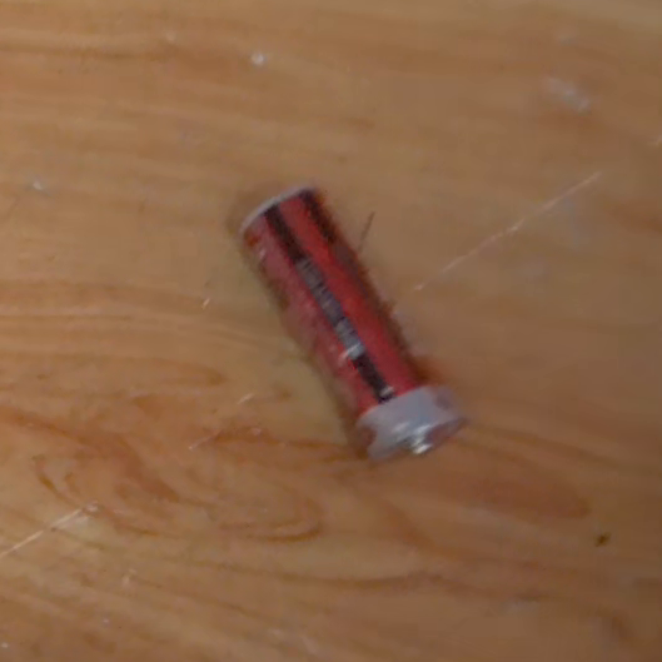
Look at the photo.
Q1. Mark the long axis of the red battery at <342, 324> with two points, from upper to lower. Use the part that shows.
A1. <272, 199> and <416, 454>

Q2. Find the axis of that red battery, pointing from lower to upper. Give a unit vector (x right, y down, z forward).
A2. x=-0.44, y=-0.86, z=0.28

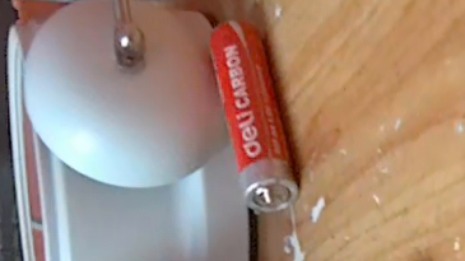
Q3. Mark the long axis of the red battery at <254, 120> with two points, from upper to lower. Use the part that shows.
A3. <231, 22> and <277, 212>

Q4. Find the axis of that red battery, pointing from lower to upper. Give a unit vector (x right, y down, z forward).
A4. x=-0.16, y=-0.80, z=0.57

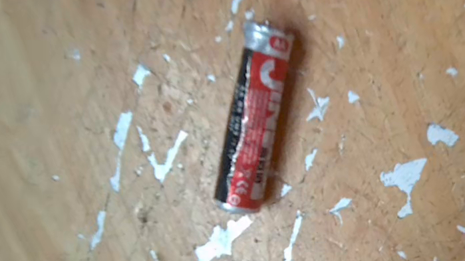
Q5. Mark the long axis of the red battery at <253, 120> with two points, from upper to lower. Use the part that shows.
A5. <272, 26> and <234, 211>

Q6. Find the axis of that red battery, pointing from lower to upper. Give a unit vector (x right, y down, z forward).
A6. x=0.22, y=-0.97, z=-0.09

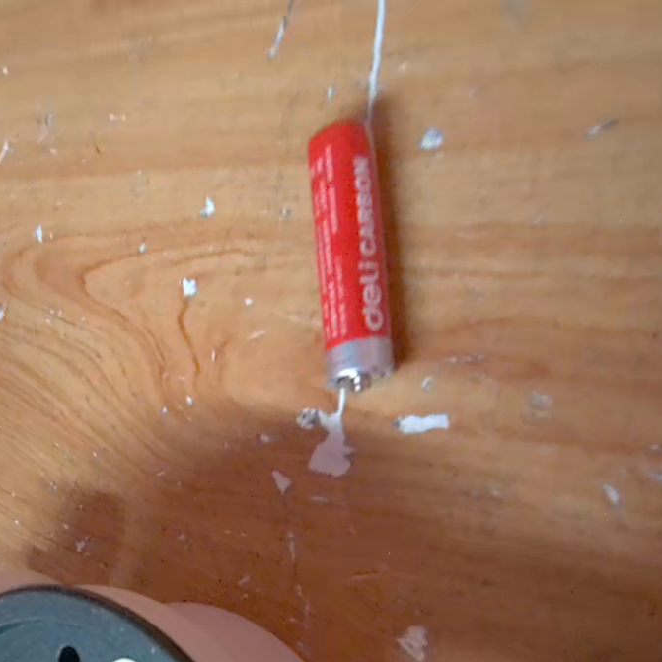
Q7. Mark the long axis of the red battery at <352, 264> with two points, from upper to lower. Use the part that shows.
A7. <335, 123> and <366, 389>

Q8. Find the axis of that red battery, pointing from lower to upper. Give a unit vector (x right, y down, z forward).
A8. x=-0.16, y=-0.95, z=0.29

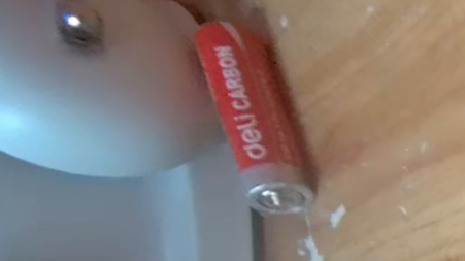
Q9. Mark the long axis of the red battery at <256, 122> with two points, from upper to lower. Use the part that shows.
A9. <223, 23> and <287, 213>

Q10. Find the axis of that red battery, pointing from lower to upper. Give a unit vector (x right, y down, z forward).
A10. x=-0.14, y=-0.82, z=0.56

